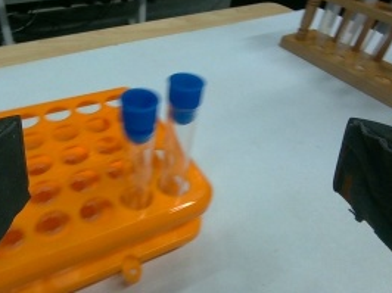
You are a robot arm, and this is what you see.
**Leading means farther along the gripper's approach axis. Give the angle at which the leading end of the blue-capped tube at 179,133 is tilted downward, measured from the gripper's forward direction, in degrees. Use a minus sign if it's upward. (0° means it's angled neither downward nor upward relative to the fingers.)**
67

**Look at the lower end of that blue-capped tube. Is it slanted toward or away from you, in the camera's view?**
away

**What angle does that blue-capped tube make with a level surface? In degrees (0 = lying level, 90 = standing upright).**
88°

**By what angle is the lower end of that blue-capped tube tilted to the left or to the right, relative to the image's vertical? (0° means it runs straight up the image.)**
7° left

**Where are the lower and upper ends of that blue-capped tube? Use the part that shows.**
171,195 and 187,73

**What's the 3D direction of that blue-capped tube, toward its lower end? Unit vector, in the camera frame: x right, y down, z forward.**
[-0.13, 0.70, 0.70]

